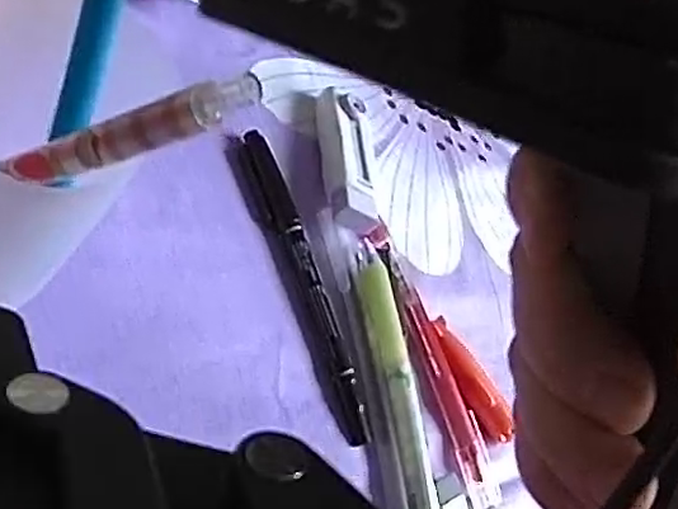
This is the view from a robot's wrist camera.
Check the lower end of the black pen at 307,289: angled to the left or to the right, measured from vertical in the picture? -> To the right.
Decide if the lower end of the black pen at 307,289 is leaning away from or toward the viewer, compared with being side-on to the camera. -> Toward the viewer.
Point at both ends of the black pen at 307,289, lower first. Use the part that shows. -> 359,447 and 245,132
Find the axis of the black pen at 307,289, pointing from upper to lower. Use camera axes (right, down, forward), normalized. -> x=0.40, y=0.89, z=-0.21
